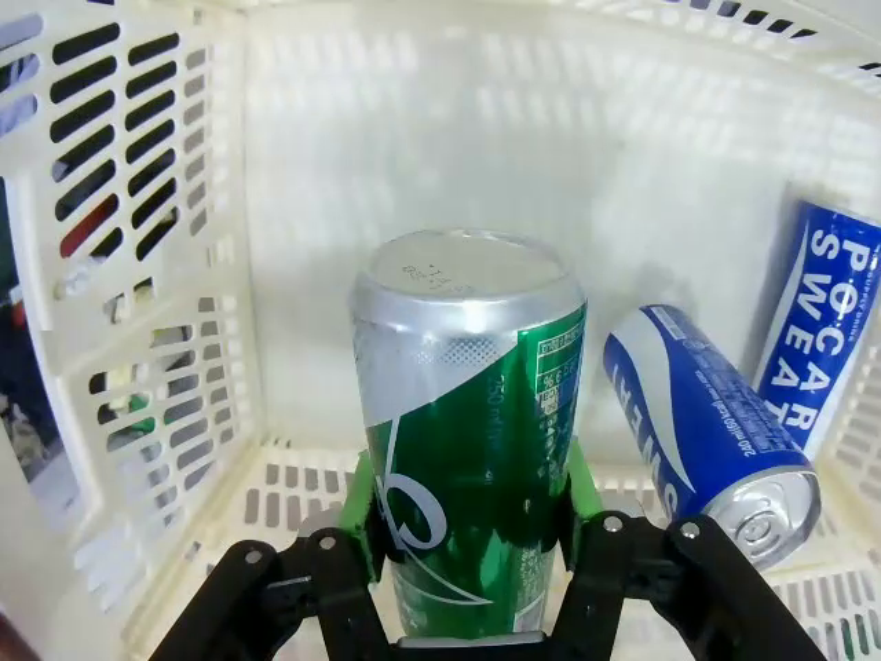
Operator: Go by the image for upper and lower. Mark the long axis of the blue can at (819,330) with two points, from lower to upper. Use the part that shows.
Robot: (781,447) and (843,210)
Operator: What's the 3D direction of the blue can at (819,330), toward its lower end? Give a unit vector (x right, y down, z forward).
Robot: [-0.07, 0.94, 0.33]
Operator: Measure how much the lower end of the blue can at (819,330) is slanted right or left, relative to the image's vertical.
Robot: Left by 15°.
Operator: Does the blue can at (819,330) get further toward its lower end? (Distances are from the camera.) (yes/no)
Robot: Yes.
